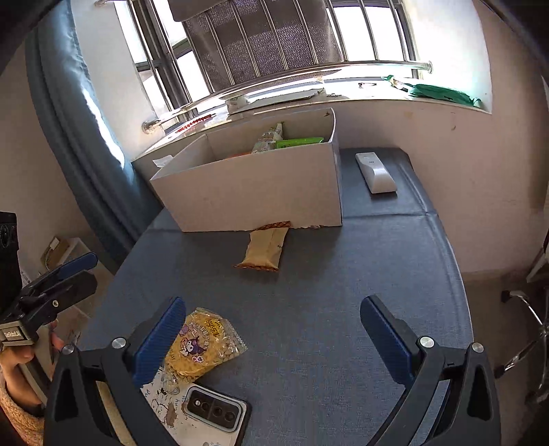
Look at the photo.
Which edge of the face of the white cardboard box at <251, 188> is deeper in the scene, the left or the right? Left.
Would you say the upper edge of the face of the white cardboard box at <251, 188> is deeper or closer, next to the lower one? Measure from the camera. Closer.
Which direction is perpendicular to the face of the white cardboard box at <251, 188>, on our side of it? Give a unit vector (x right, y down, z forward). [-0.21, 0.68, -0.70]
